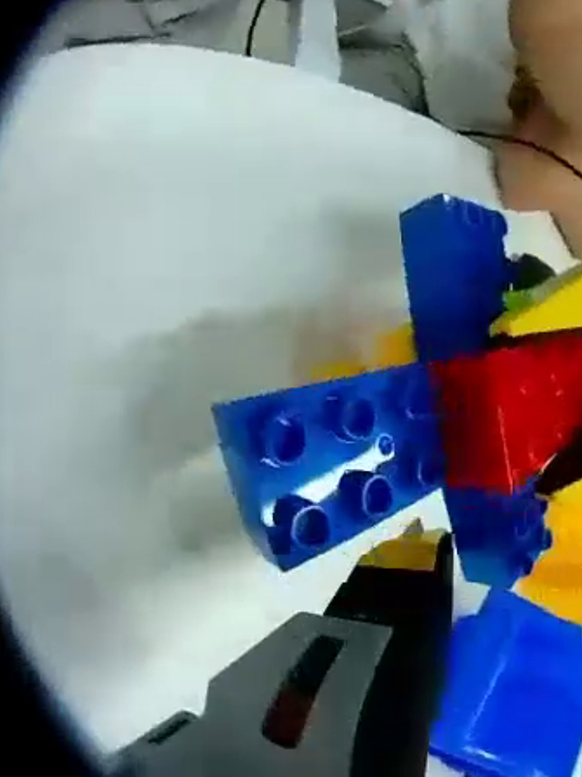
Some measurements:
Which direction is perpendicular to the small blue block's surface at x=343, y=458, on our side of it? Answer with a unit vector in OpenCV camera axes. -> [0.39, -0.01, -0.92]
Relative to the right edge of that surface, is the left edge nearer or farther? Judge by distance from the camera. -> nearer
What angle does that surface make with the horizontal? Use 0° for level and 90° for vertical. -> 10°
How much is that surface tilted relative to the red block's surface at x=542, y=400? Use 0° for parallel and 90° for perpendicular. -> 6°
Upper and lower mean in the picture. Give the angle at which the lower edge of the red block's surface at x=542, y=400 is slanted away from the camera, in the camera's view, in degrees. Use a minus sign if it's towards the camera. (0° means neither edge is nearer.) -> -6
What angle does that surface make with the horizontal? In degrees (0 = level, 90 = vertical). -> 15°
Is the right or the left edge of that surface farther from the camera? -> right
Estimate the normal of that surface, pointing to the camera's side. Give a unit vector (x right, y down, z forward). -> [0.30, -0.06, -0.95]
